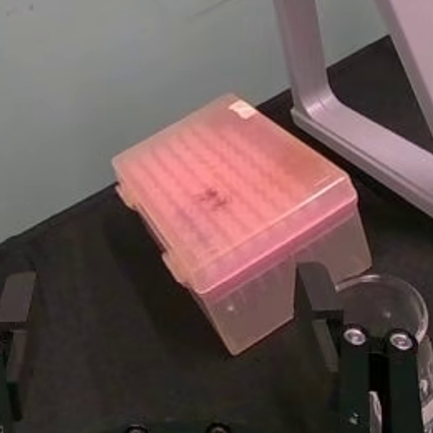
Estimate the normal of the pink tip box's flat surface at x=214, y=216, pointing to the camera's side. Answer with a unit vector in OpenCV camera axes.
[-0.38, -0.71, -0.58]

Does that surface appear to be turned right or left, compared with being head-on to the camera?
left

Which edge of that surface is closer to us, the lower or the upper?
lower

